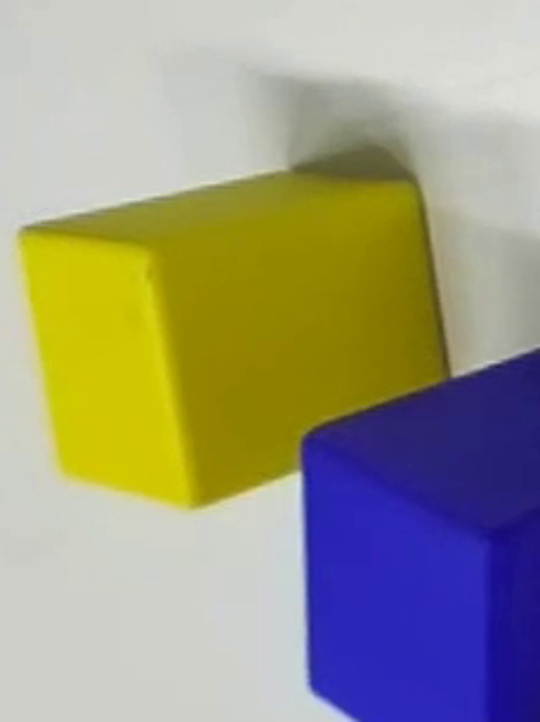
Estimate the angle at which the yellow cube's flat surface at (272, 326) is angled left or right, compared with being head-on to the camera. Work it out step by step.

Normal (right, down, forward): x=0.46, y=0.08, z=-0.88
Result: 28° right.

